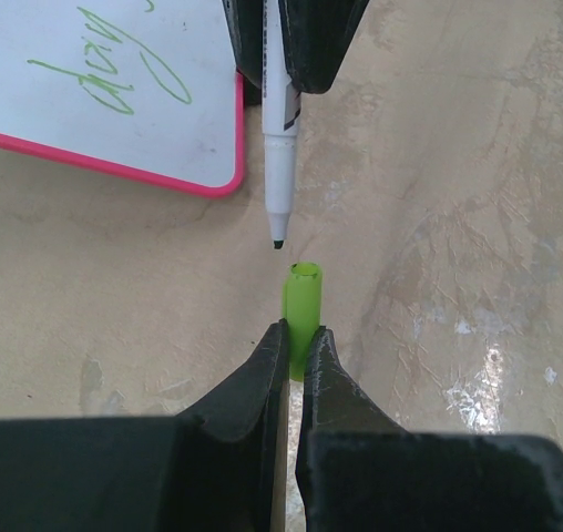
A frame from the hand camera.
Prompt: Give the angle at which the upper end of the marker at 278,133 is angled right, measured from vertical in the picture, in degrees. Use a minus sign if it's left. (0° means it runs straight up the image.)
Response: -2

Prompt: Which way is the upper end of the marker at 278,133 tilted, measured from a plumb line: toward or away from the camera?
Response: away from the camera

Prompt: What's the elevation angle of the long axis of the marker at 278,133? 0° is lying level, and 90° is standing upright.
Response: 52 deg

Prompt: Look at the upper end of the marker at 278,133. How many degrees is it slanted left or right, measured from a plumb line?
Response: 12 deg right

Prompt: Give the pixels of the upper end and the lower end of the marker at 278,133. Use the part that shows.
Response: 273,0 and 283,248

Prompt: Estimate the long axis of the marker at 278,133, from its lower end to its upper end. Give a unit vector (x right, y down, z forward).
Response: (-0.04, -0.91, -0.40)

